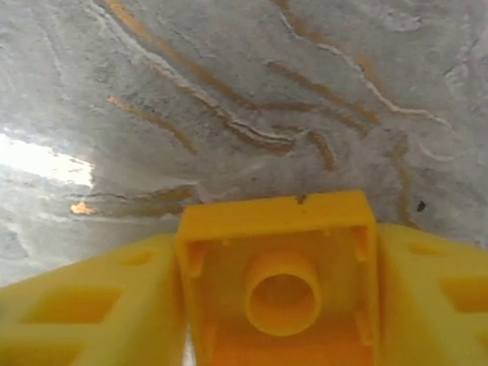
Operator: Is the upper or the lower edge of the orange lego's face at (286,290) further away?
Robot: lower
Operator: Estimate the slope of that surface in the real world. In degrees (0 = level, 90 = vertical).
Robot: 3°
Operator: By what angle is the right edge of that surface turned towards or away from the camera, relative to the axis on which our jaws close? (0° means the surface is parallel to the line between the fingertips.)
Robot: away by 1°
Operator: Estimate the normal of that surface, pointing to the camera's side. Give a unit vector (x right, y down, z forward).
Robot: x=-0.04, y=0.40, z=-0.91
